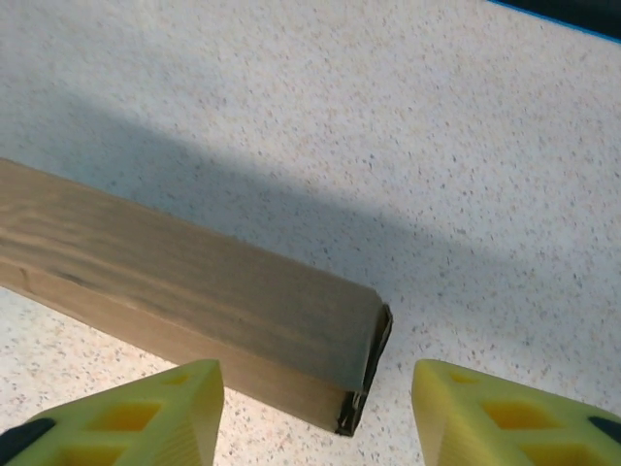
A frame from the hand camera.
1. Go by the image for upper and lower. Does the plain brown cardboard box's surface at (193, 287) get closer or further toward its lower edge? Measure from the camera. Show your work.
Normal (right, down, forward): (0.08, -0.74, -0.67)
Result: closer
